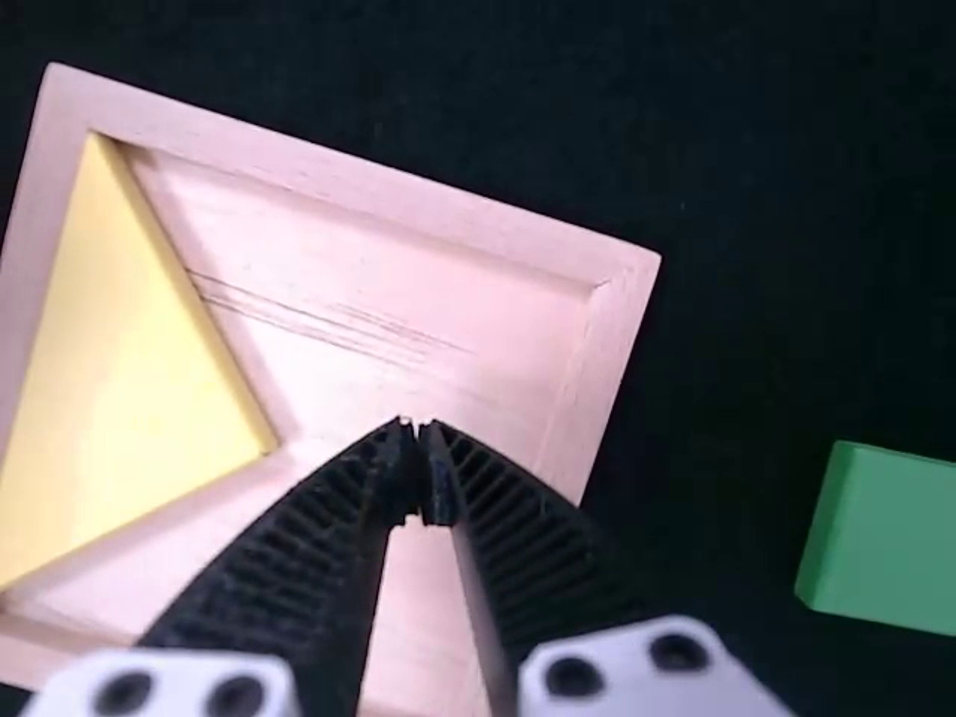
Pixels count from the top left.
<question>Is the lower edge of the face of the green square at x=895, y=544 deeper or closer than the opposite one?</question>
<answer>deeper</answer>
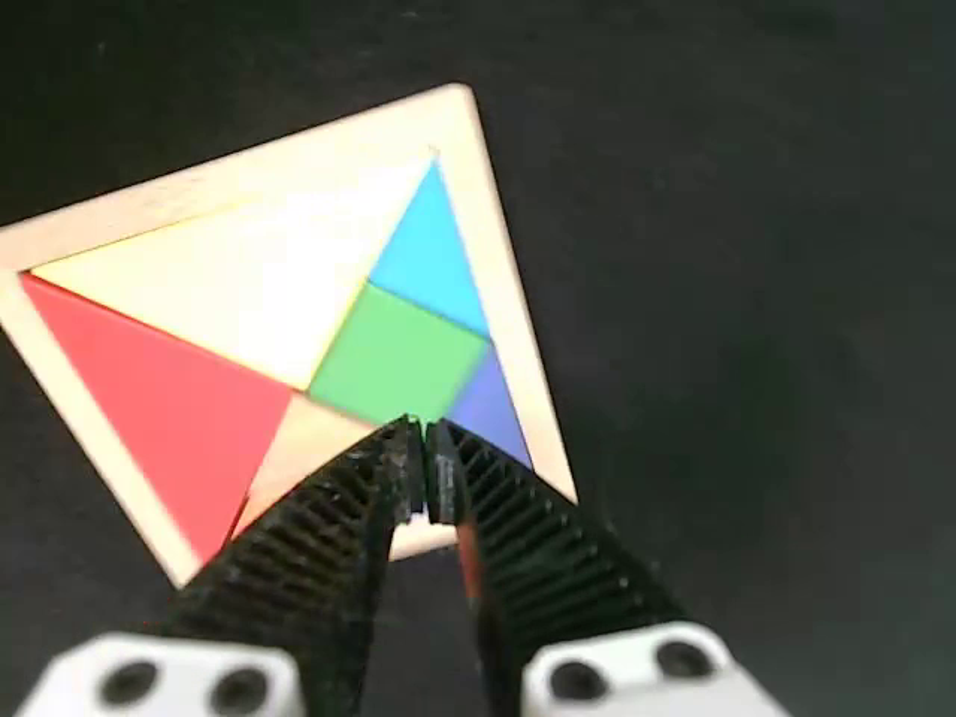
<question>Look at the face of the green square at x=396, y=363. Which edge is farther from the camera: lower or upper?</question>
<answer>lower</answer>
